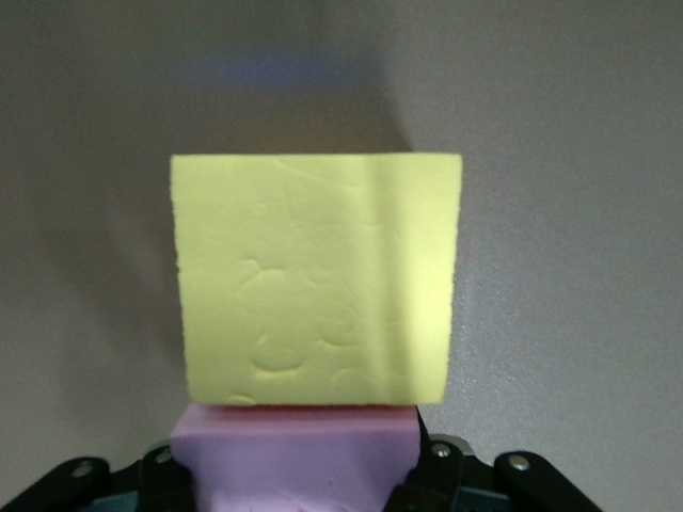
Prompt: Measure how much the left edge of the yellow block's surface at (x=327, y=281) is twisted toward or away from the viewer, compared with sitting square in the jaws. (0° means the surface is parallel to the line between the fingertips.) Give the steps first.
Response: Normal (right, down, forward): x=-0.03, y=0.17, z=-0.99
Line between the fingertips: x=1.00, y=-0.01, z=0.00
Result: away from the viewer by 2°

